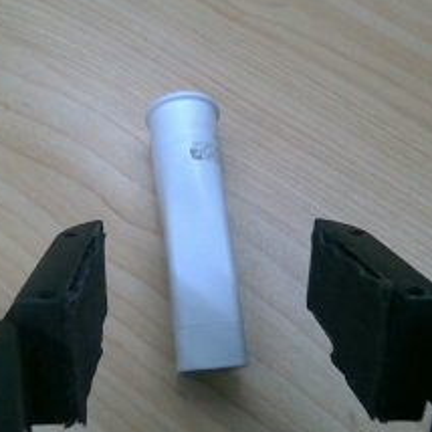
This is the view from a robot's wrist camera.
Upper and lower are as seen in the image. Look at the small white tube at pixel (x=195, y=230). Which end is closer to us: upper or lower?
The lower end
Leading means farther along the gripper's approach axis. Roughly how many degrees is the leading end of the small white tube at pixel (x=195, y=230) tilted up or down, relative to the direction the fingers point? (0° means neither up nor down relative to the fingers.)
52 degrees up
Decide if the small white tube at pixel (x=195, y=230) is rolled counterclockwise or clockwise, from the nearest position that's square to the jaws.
Counterclockwise
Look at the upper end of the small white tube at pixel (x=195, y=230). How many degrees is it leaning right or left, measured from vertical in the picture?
8 degrees left
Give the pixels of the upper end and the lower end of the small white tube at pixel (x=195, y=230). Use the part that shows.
(x=176, y=92) and (x=215, y=369)
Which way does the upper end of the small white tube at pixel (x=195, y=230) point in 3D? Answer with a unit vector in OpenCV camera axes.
(-0.15, -0.93, 0.33)
